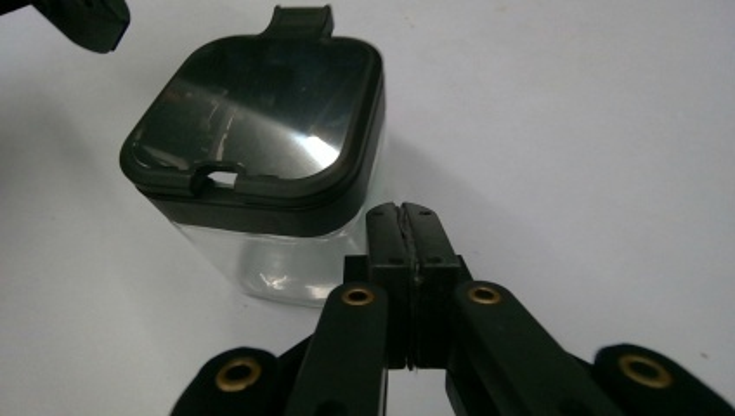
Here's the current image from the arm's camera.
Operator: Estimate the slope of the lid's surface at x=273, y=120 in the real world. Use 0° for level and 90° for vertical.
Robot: 1°
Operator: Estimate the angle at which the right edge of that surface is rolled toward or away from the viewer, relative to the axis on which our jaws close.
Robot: toward by 6°
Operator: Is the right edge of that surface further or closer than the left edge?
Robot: closer
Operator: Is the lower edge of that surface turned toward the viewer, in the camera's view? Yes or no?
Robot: yes
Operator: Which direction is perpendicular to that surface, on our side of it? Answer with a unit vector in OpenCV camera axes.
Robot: x=-0.09, y=-0.55, z=-0.83
